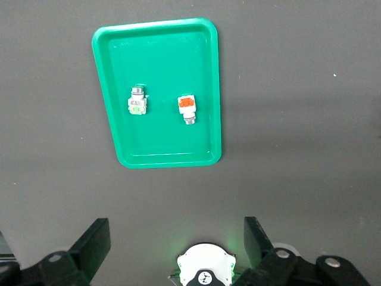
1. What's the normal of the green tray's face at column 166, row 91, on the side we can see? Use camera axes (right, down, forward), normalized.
[-0.06, 0.40, -0.92]
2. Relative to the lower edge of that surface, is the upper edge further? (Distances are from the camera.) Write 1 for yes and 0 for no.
0
